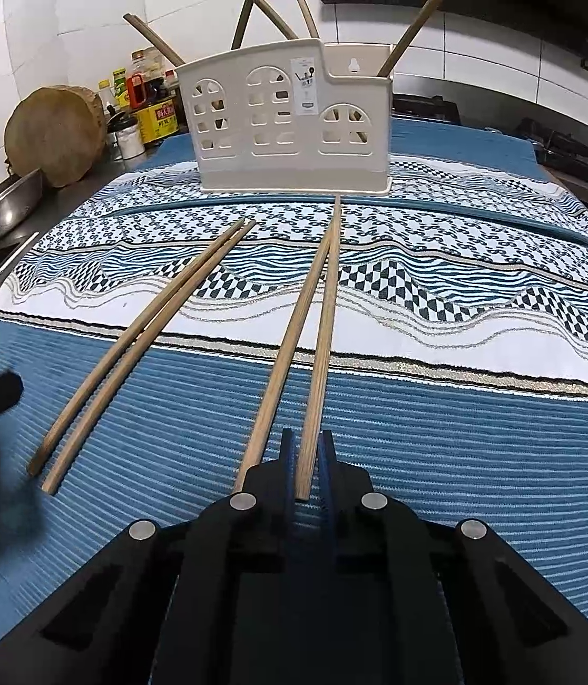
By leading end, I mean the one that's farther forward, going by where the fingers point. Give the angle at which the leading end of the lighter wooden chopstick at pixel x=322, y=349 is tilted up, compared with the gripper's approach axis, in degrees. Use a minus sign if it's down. 38
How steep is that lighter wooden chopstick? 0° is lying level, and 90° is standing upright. 1 degree
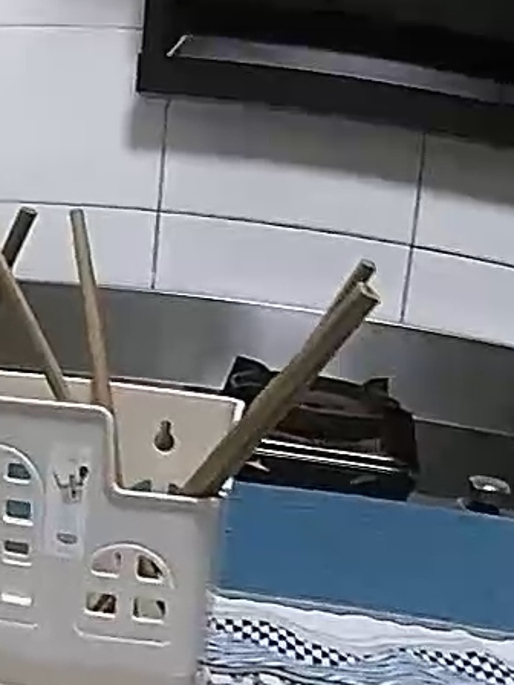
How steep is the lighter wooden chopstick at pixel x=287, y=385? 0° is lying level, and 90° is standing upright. 57 degrees
